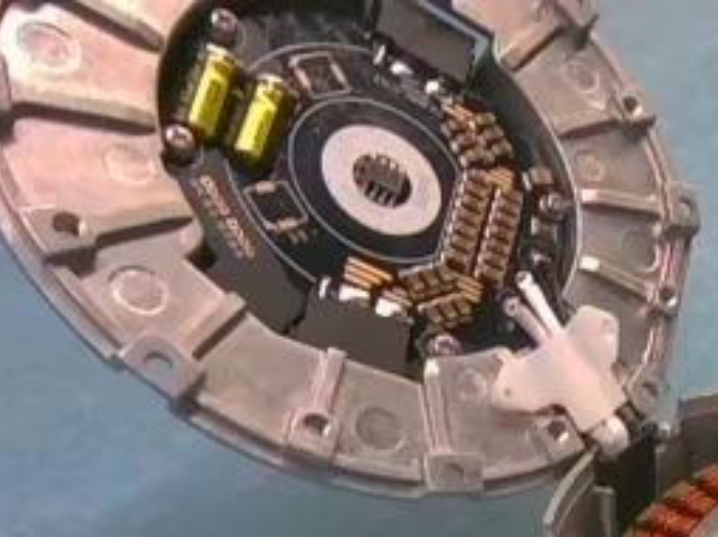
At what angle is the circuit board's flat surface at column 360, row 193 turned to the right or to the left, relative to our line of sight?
19 deg to the right
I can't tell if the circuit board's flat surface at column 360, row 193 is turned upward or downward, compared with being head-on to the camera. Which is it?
Upward
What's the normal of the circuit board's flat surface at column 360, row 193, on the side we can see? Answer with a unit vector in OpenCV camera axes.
(0.27, -0.46, -0.85)
